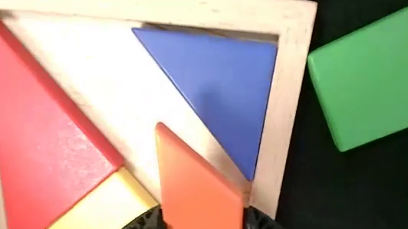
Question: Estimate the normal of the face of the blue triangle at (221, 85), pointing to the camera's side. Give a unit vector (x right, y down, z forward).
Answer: x=-0.12, y=0.20, z=-0.97

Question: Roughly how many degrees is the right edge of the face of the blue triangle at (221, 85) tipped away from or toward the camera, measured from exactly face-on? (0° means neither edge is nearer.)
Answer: toward the camera by 4 degrees

